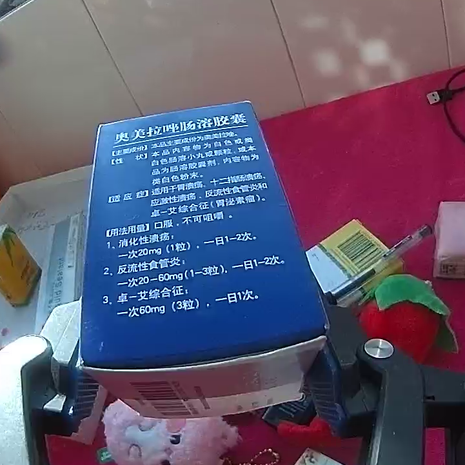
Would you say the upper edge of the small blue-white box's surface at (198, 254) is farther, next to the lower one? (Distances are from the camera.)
yes
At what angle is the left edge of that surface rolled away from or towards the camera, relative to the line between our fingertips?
6° away from the camera
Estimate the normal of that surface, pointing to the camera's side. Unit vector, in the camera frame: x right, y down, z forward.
(-0.04, -0.59, -0.81)
